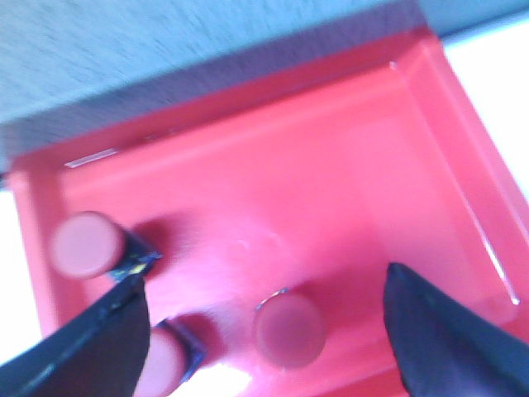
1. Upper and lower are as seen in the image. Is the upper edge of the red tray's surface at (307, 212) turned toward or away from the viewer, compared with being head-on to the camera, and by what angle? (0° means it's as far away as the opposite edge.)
away from the viewer by 13°
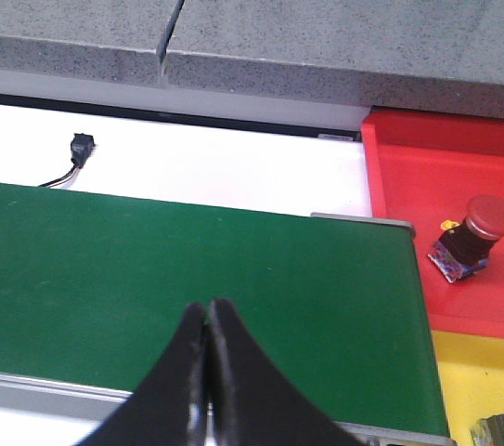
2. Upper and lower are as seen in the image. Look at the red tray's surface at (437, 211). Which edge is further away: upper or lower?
the upper edge
